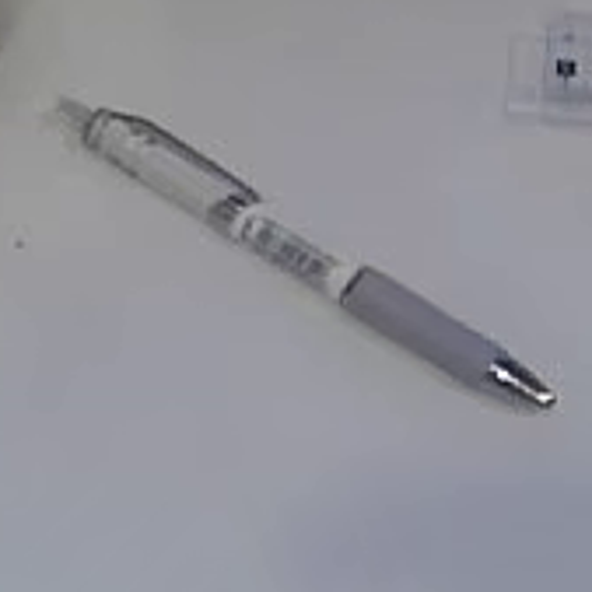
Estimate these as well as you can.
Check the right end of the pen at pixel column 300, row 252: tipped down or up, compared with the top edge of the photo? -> down
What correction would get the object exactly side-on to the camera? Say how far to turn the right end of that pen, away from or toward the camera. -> turn it away from the camera by 16°
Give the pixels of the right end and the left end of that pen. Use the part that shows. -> column 550, row 410 and column 63, row 100
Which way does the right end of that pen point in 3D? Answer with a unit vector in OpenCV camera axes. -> x=0.79, y=0.55, z=-0.26
